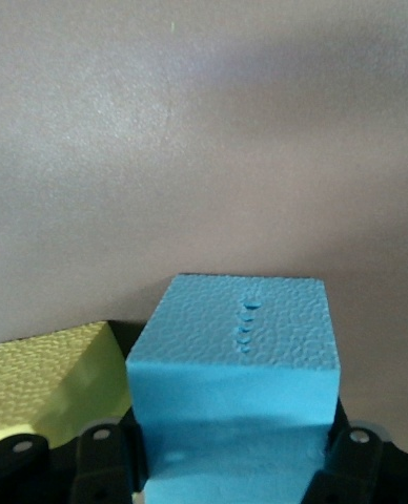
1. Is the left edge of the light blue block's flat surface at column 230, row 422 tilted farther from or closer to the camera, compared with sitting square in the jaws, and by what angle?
2 degrees farther from the camera
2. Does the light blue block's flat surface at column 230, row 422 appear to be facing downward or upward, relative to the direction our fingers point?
Downward
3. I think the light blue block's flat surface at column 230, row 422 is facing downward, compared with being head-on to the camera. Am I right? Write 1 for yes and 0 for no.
1
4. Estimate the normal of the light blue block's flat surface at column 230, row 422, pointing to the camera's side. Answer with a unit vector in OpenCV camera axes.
[-0.17, 0.36, -0.92]
